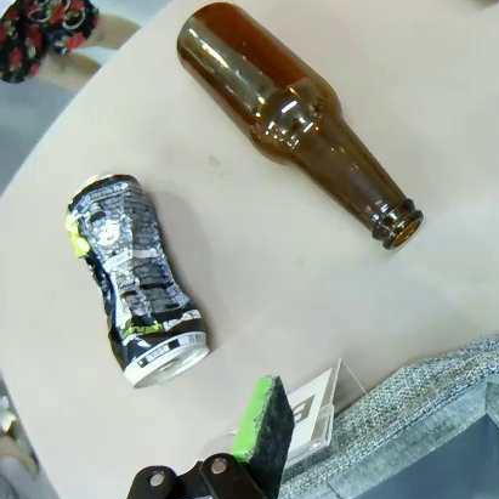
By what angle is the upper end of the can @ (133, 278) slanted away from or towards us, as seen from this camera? 20 degrees away from us
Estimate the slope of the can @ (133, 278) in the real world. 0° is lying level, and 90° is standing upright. 2 degrees
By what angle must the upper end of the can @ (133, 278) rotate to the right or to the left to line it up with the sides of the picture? turn it 20 degrees to the right
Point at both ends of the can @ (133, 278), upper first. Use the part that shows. (101, 176) and (173, 376)
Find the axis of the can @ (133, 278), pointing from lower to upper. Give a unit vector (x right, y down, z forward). [-0.40, -0.87, 0.28]
